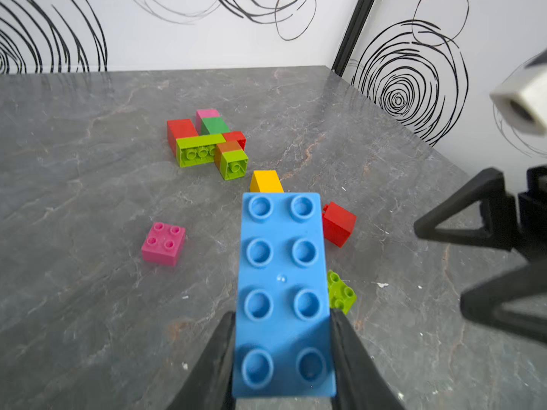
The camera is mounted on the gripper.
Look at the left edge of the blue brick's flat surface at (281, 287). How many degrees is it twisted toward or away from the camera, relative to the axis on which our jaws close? 4 degrees toward the camera.
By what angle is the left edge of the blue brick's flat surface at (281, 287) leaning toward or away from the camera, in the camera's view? 4 degrees toward the camera.
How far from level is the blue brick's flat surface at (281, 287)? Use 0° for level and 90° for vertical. 22 degrees.
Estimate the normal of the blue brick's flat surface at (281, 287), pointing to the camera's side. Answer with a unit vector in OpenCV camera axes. x=0.05, y=-0.38, z=-0.93
